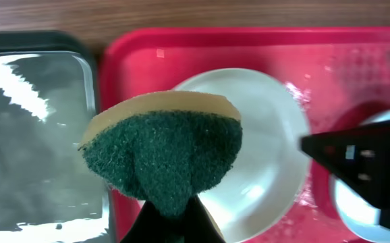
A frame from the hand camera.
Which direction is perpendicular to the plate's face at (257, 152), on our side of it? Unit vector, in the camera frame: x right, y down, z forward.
x=0.30, y=0.16, z=-0.94
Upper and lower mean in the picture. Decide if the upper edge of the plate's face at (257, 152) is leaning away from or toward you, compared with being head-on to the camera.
Toward me.
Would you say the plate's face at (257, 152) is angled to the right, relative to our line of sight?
Yes.
